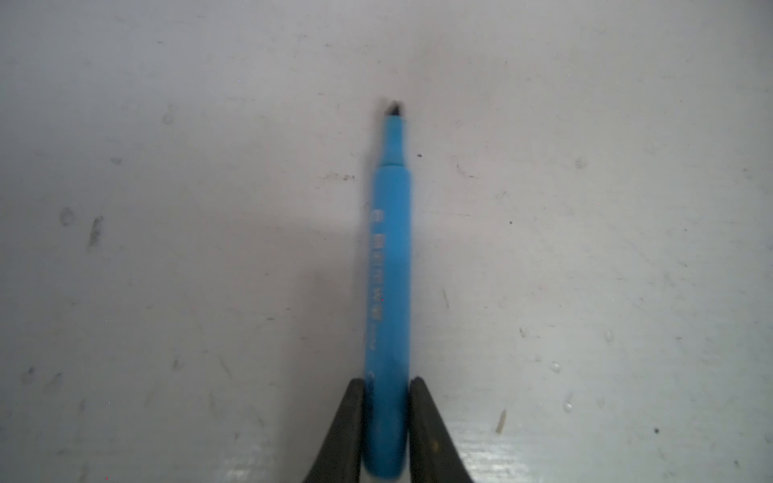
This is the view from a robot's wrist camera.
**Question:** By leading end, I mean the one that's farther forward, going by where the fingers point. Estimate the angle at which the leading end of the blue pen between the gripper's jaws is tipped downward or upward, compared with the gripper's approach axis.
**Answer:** 53 deg up

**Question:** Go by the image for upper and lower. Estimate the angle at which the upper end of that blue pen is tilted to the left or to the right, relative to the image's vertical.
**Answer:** 1 deg right

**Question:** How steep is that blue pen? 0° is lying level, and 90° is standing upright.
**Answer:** 4 deg

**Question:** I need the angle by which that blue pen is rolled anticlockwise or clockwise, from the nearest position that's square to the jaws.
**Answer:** 2 deg clockwise

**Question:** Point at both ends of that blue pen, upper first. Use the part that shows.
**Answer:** column 392, row 103 and column 385, row 478

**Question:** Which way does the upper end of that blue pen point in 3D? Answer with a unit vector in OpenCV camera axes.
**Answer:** (0.02, -0.99, 0.17)

